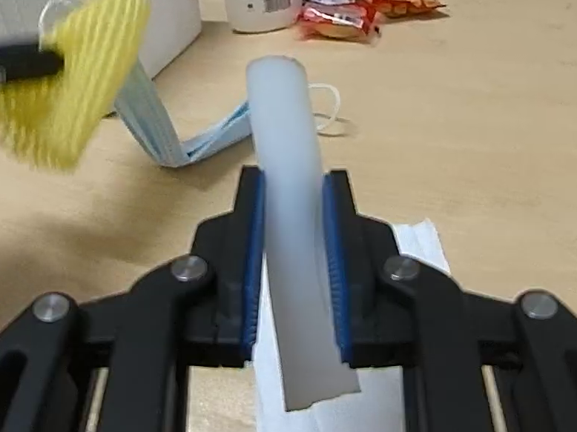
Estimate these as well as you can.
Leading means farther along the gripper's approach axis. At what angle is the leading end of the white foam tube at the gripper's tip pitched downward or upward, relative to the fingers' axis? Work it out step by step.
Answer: Ends: upper column 278, row 55; lower column 313, row 408
Axis, lower to upper (right, down, forward): (-0.08, -0.93, 0.36)
Fingers: (0.01, -0.56, 0.83)
Result: 35° up
